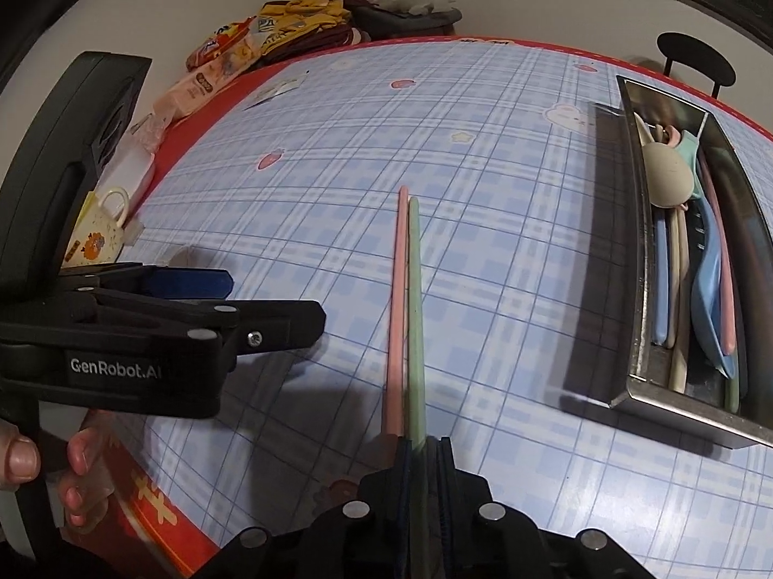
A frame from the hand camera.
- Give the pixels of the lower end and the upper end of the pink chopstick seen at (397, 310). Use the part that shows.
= (393, 436) and (404, 186)
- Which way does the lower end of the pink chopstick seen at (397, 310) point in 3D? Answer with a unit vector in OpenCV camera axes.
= x=-0.05, y=0.84, z=-0.53
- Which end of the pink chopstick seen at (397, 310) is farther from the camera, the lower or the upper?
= The upper end.
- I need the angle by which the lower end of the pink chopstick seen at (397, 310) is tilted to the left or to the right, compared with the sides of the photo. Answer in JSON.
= {"direction": "left", "degrees": 3}
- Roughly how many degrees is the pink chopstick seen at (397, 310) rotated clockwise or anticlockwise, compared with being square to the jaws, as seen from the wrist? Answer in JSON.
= {"direction": "none", "degrees": 0}
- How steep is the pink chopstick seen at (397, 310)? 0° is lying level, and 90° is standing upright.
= 0°.
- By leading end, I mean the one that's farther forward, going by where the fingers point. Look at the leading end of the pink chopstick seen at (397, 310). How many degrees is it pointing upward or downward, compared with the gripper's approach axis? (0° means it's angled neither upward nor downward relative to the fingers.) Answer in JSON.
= {"direction": "up", "degrees": 55}
